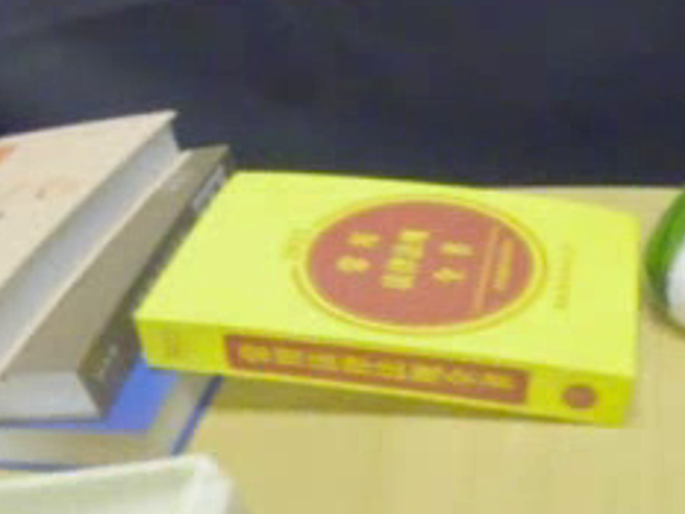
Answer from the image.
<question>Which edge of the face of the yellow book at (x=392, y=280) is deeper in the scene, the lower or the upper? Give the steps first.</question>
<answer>Normal (right, down, forward): (-0.01, -0.80, -0.60)
Result: Upper.</answer>
